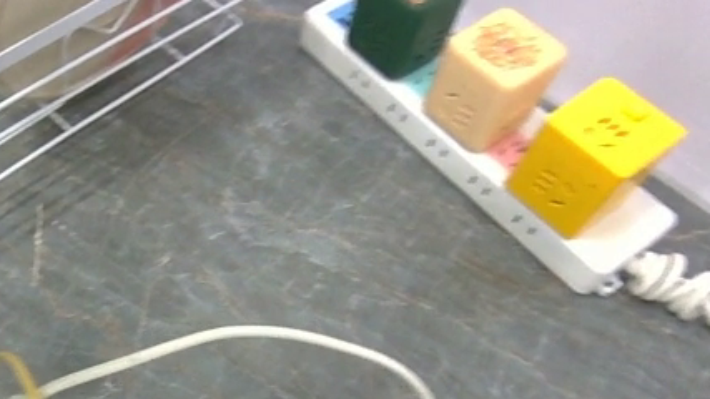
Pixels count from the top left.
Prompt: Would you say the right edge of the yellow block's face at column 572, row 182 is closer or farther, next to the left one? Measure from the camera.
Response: closer

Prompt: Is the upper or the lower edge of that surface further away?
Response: the lower edge

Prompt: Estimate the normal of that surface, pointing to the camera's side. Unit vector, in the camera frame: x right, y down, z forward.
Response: [-0.67, 0.45, -0.59]

